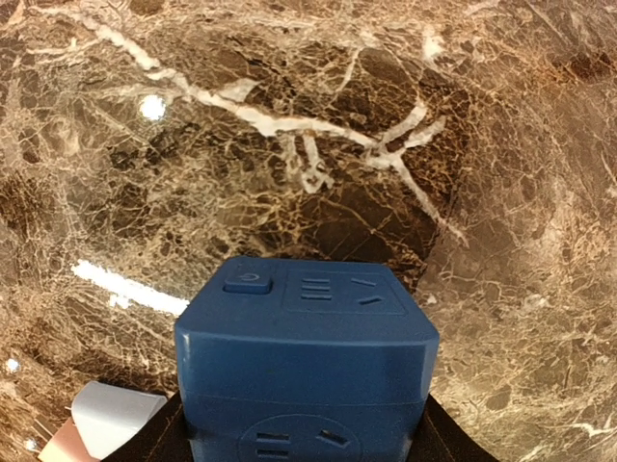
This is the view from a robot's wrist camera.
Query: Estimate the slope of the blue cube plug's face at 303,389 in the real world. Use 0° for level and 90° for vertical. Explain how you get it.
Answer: Normal (right, down, forward): (0.00, 0.17, -0.99)
Up: (0.00, 0.20, -0.98)
Result: 1 degree.
